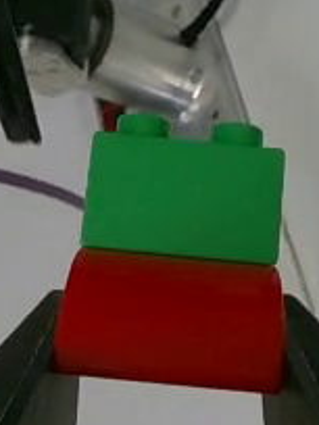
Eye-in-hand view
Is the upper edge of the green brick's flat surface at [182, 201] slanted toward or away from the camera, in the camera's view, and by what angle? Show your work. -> Normal (right, down, forward): (-0.01, -0.13, -0.99)
Result: Away by 8 degrees.
